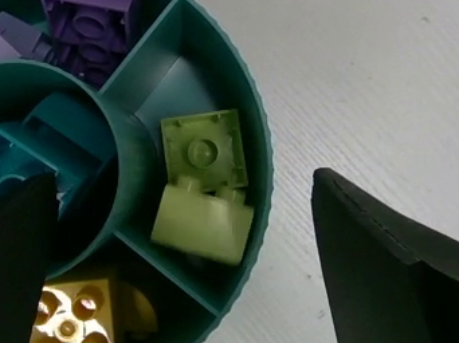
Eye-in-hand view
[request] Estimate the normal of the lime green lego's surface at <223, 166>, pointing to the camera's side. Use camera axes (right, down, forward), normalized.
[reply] [-0.04, -0.01, -1.00]
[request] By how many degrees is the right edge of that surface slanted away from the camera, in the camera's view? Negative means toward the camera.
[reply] -3
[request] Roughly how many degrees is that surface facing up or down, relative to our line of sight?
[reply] Up by 1°.
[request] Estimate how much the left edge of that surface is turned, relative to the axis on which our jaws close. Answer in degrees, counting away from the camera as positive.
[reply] 5
